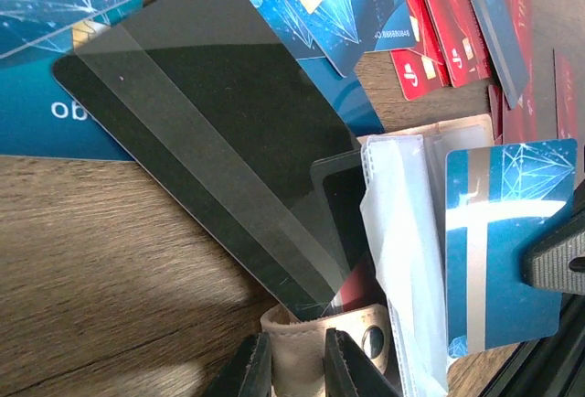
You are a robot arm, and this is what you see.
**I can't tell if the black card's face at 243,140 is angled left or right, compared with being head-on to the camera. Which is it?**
right

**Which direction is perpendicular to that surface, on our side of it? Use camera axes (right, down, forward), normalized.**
[0.55, -0.12, -0.83]

